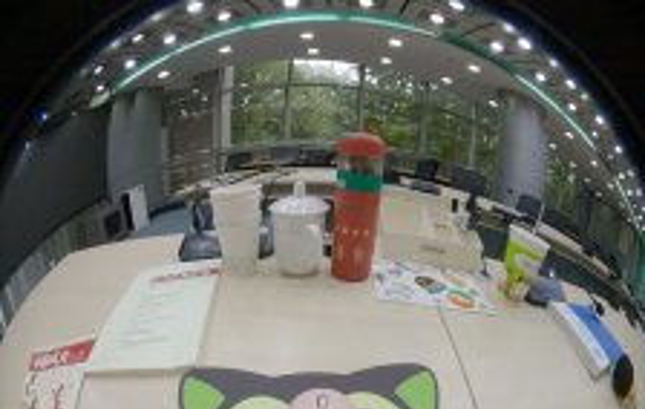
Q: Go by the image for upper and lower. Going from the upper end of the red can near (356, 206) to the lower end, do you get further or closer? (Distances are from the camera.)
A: Further.
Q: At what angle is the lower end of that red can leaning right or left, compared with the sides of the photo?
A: Left by 5°.
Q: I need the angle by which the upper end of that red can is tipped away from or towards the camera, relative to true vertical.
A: Away from the camera by 4°.
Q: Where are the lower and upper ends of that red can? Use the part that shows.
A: (348, 281) and (362, 133)
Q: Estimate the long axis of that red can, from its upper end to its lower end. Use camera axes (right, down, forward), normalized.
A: x=-0.05, y=0.99, z=0.16
